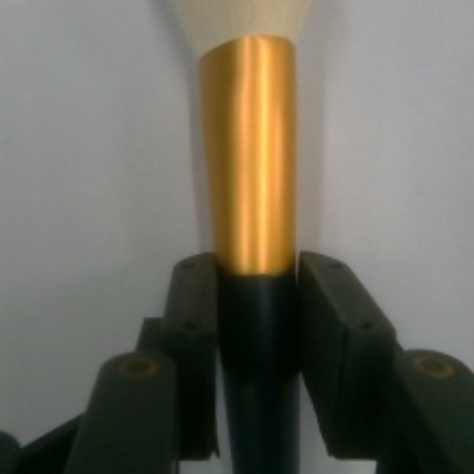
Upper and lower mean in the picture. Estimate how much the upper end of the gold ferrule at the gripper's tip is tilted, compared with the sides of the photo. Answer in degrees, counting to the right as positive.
-2

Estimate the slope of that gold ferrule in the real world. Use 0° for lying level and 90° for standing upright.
5°

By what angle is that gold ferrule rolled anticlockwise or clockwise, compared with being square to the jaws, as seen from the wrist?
3° anticlockwise

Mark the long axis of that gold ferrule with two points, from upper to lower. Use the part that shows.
(x=246, y=37) and (x=254, y=274)

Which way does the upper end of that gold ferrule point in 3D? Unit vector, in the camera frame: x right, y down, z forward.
(-0.04, -1.00, -0.06)

